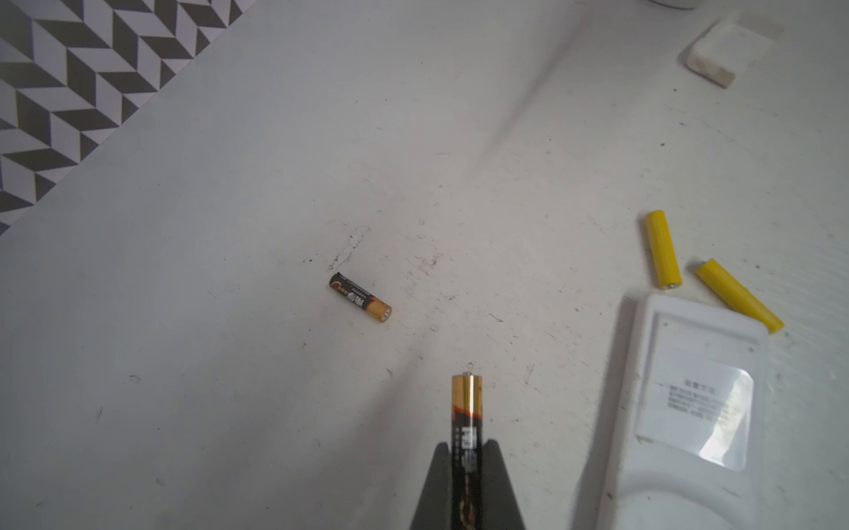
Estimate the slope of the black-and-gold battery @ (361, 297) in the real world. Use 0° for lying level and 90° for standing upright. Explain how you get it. Ends: left (331, 277); right (389, 317)
Axis, right to left (right, down, forward): (-0.80, -0.43, 0.42)
Up: (-0.23, -0.41, -0.88)
Result: 0°
